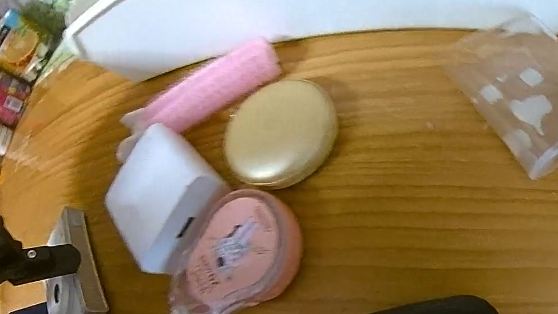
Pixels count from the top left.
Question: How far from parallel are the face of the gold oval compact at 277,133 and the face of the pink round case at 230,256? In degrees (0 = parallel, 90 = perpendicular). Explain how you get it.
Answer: Normal (right, down, forward): x=-0.43, y=-0.38, z=-0.82
Other normal: x=-0.46, y=-0.35, z=-0.82
Result: 2 degrees

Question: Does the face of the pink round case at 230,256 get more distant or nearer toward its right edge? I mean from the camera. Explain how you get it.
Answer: Normal (right, down, forward): x=-0.46, y=-0.35, z=-0.82
Result: nearer

